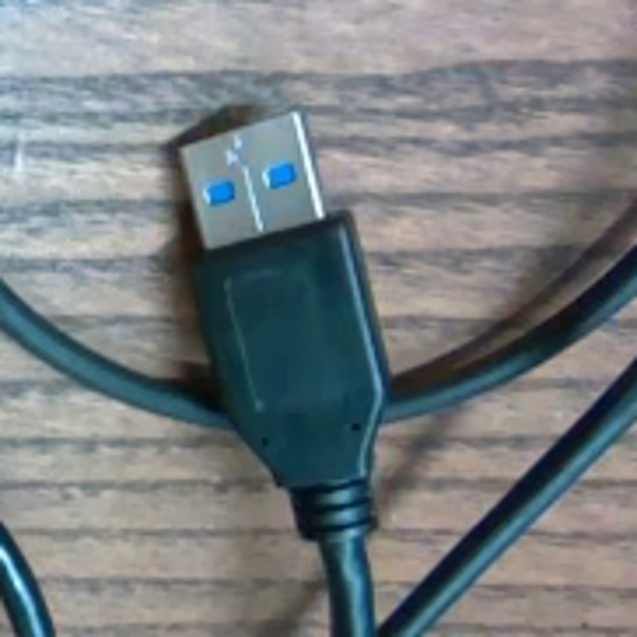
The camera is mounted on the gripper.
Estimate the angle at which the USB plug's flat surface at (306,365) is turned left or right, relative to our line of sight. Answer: Right by 20°.
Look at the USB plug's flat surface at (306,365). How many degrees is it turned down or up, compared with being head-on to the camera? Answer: Down by 15°.
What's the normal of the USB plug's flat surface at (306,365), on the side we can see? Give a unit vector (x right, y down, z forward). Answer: x=0.34, y=0.21, z=-0.92
